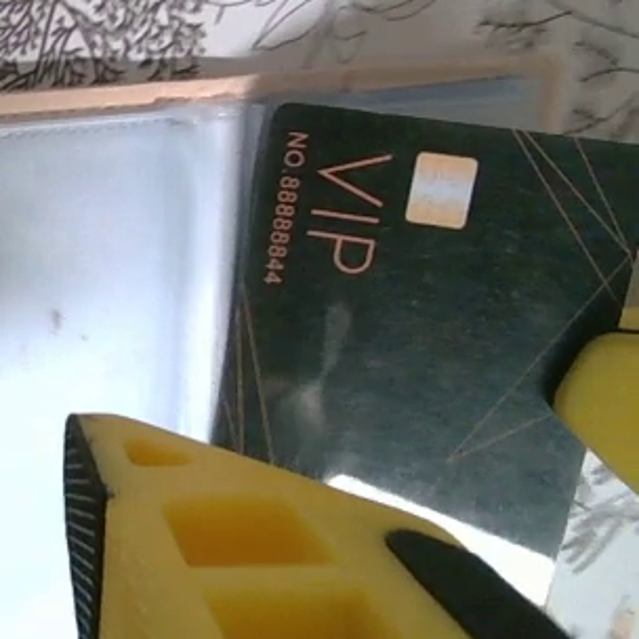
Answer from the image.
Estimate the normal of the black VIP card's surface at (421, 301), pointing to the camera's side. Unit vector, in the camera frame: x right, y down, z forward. [0.09, 0.37, -0.93]
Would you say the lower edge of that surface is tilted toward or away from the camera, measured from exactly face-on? Away
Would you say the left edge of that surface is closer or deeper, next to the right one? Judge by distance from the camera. Closer
